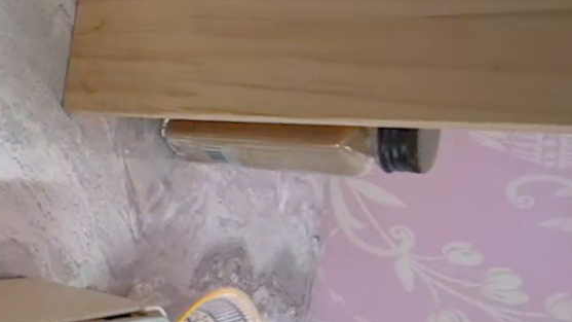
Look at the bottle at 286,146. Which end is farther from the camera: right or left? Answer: Left.
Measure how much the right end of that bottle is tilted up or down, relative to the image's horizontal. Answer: 3° down.
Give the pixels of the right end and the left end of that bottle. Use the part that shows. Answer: 438,153 and 162,140
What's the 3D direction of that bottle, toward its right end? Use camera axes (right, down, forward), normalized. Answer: [0.97, 0.06, -0.25]
